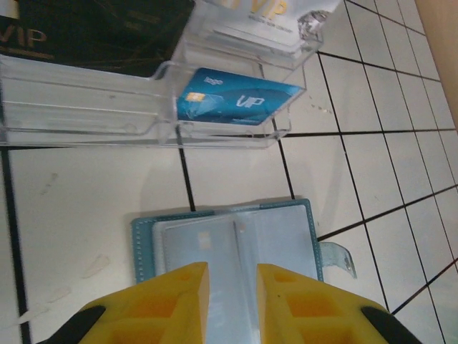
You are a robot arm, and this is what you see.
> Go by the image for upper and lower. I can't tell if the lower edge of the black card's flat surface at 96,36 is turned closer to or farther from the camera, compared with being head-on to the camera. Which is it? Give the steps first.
Normal (right, down, forward): [0.31, 0.87, -0.38]
Result: farther from the camera
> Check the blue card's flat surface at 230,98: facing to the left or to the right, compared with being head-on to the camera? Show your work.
Normal (right, down, forward): [0.25, 0.92, -0.30]
Result: to the right
